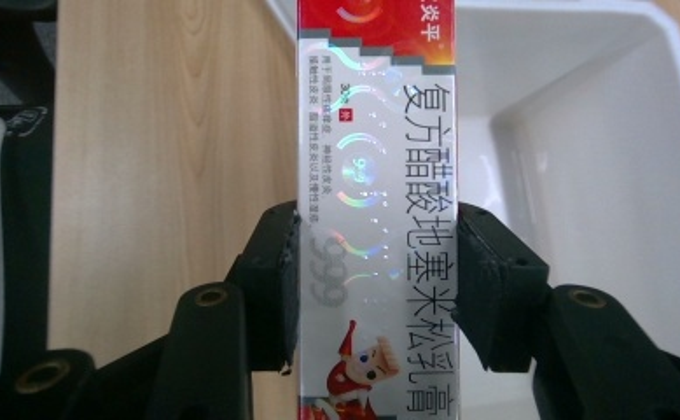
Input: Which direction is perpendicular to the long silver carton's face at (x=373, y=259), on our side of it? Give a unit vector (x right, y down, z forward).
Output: (-0.01, -0.05, -1.00)
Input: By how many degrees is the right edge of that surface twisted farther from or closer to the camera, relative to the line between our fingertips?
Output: 0°
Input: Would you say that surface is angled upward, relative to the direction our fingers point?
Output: yes
